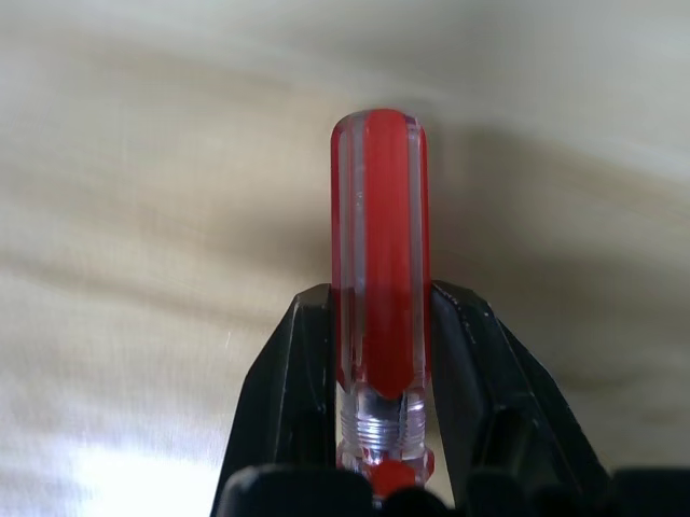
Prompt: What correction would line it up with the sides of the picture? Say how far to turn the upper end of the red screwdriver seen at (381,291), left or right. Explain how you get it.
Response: Ends: upper (376,109); lower (385,483)
Result: turn it 1° right

